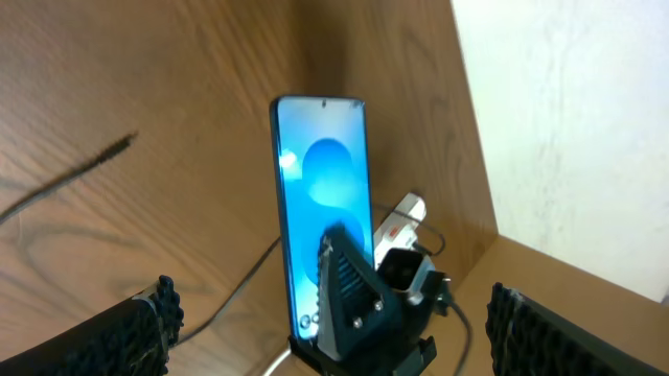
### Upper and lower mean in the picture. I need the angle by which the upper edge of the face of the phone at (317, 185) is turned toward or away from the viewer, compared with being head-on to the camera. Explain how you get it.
Normal (right, down, forward): x=0.63, y=0.05, z=-0.77
Result: Toward by 3 deg.

